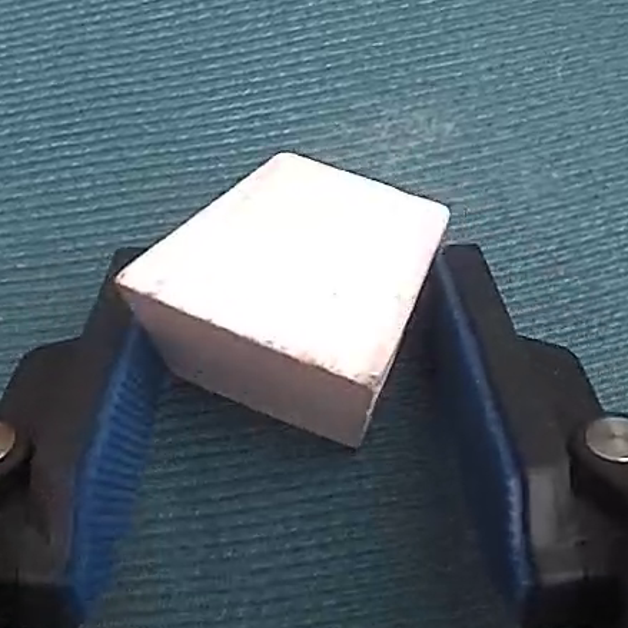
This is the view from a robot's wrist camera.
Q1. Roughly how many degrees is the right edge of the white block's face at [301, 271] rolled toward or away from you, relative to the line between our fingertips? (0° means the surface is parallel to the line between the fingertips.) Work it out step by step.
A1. Normal (right, down, forward): x=0.10, y=-0.67, z=-0.74
Line between the fingertips: x=1.00, y=0.00, z=0.03
Result: Away by 5 degrees

